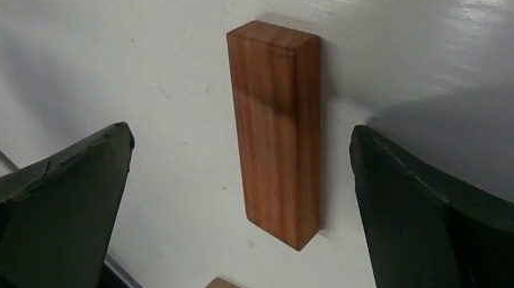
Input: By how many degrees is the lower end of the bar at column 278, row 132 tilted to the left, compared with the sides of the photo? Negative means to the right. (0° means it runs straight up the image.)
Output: -4
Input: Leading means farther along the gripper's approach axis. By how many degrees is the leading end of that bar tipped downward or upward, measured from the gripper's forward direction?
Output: 67 degrees up
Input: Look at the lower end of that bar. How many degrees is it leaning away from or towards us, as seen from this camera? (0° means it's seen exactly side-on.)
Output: 37 degrees away
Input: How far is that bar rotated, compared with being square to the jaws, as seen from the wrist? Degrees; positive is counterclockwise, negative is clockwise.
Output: 5
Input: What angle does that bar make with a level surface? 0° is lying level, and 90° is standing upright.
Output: 1 degree
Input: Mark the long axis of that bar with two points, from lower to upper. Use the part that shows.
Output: column 286, row 251 and column 270, row 19
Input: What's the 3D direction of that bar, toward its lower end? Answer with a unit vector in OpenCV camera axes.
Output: (0.08, 0.81, 0.58)
